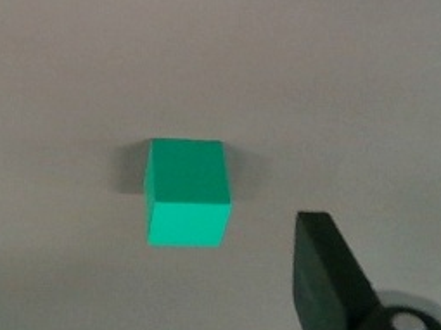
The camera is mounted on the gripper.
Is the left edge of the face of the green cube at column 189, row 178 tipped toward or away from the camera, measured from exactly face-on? toward the camera
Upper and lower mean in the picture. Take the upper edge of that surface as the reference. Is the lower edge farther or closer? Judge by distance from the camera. closer
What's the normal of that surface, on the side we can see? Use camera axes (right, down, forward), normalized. [0.16, -0.59, -0.79]
